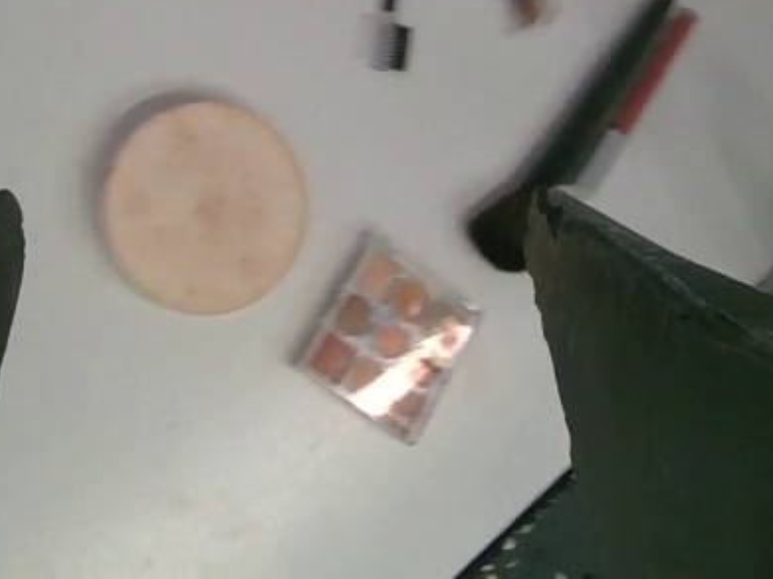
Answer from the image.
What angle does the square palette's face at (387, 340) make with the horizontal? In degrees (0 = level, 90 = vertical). 1°
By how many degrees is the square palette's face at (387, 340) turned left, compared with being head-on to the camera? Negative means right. -28
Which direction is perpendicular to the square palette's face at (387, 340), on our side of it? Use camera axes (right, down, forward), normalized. x=0.46, y=0.02, z=-0.89
